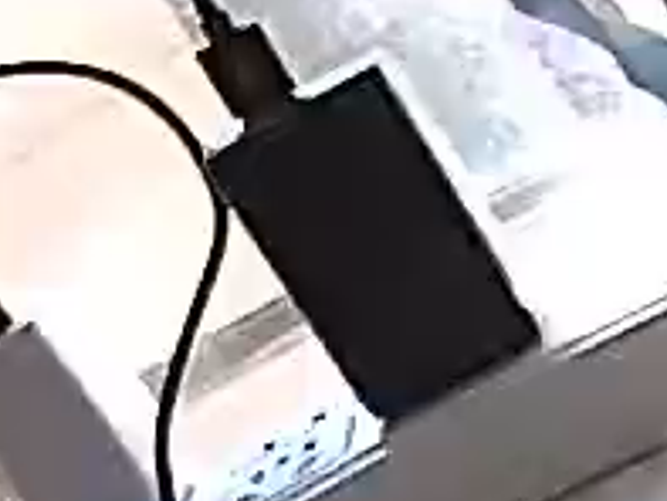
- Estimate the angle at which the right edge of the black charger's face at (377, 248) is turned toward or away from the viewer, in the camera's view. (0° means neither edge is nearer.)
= Toward the viewer by 4 deg
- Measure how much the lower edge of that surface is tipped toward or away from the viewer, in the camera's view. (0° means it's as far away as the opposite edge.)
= Away from the viewer by 6 deg
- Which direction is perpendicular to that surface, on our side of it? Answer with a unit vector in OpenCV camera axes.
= (-0.08, 0.10, -0.99)
